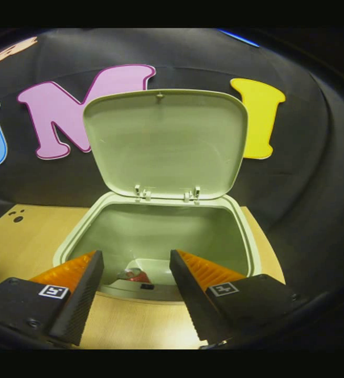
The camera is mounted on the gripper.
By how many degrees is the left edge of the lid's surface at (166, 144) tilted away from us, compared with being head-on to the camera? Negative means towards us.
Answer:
2
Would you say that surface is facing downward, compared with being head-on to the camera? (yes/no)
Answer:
Yes
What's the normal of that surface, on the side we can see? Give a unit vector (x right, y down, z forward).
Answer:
[-0.02, 0.65, -0.76]
